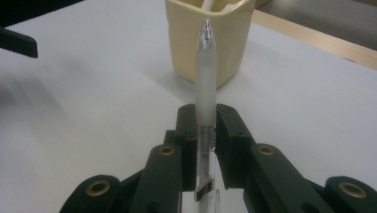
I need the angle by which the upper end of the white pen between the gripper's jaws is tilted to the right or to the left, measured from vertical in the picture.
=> Right by 1°.
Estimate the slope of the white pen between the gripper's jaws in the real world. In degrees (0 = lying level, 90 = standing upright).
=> 46°.
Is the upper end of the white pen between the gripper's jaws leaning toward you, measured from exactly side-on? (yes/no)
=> Yes.
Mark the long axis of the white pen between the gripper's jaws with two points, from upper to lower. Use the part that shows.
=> (207, 19) and (205, 212)
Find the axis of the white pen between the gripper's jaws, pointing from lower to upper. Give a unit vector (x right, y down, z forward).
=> (0.00, -0.99, -0.13)
